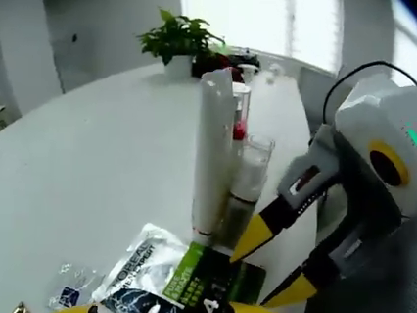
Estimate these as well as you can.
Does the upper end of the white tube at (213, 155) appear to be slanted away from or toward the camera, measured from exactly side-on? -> Toward
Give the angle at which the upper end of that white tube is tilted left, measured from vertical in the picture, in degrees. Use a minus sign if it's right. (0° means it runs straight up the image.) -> -5
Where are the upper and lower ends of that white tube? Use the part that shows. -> (218, 68) and (202, 243)
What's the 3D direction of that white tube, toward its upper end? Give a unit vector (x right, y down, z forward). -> [0.08, -0.85, -0.52]
